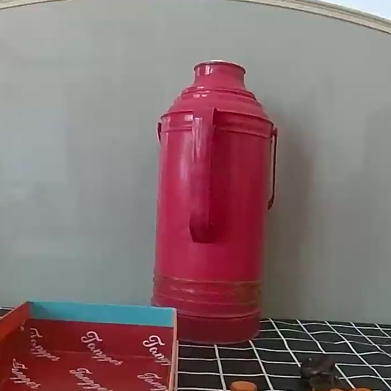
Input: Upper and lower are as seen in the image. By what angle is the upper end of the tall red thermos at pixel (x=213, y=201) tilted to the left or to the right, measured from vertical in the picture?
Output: Right by 4 deg.
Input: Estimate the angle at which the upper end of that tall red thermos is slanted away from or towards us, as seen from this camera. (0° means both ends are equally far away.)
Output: Towards by 1 deg.
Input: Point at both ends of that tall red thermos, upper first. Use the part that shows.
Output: (x=222, y=61) and (x=203, y=343)
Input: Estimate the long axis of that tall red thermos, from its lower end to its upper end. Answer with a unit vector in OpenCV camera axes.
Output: [0.06, -1.00, -0.01]
